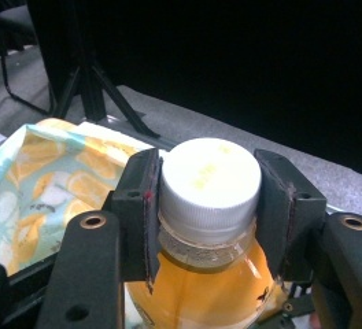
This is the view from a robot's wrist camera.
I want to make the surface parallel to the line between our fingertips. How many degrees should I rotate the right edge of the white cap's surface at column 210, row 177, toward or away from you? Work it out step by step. Normal (right, down, forward): (0.03, -0.70, -0.72)
Line between the fingertips: (1.00, 0.01, 0.01)
Result: Turn it 1° toward me
